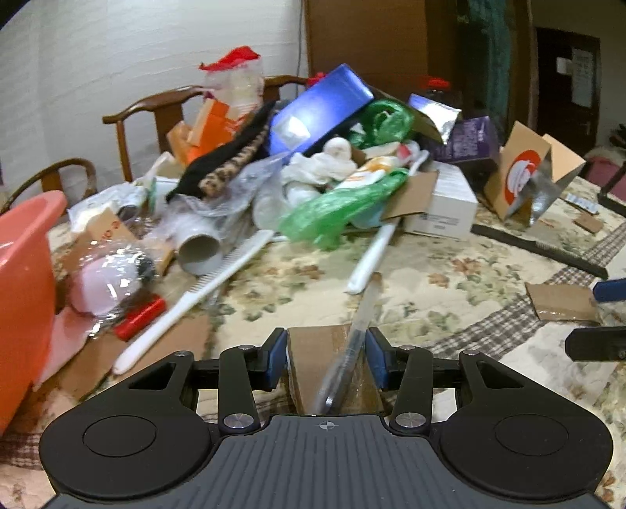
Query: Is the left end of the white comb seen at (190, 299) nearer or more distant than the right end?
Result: nearer
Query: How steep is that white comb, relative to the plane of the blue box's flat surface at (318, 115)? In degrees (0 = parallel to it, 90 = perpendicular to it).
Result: 52 deg
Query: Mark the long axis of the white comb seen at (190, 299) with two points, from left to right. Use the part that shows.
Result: (113, 372) and (273, 230)
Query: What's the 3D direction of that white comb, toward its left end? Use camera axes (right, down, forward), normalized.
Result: x=-0.55, y=0.55, z=-0.63
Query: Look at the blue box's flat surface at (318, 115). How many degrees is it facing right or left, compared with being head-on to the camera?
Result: 7 deg left
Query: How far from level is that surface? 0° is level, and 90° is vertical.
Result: 66 deg
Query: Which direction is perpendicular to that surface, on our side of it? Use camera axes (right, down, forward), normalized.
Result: x=-0.14, y=0.16, z=-0.98
